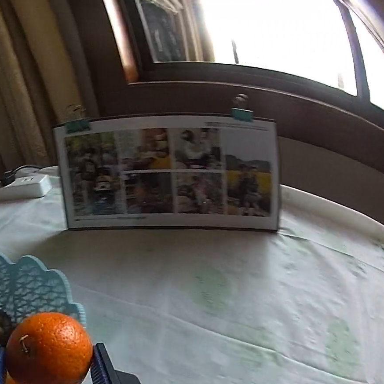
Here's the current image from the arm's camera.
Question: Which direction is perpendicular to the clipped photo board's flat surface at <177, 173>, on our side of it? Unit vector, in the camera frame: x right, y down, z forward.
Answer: [0.13, 0.11, -0.99]

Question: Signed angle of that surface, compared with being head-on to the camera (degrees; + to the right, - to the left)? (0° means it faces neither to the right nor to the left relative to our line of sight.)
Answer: 5

